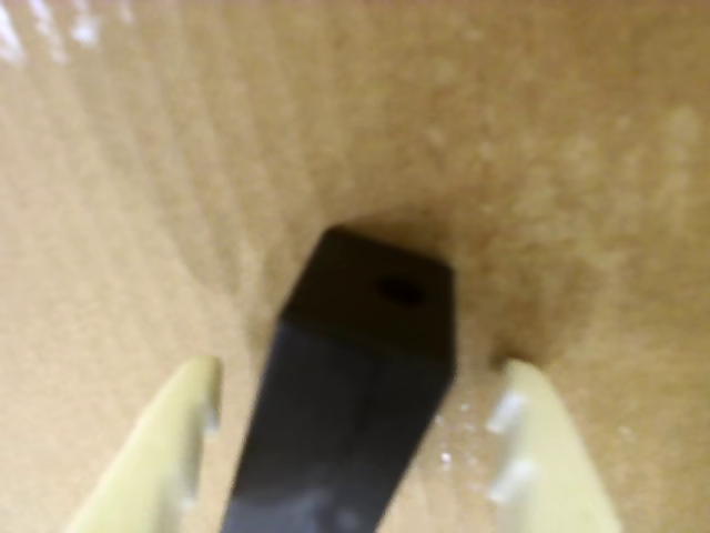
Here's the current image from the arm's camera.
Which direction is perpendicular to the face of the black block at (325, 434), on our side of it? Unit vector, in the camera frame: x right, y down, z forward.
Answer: [-0.16, 0.47, -0.87]
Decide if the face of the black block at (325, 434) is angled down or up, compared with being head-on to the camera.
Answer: down
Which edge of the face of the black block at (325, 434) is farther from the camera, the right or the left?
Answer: the left edge
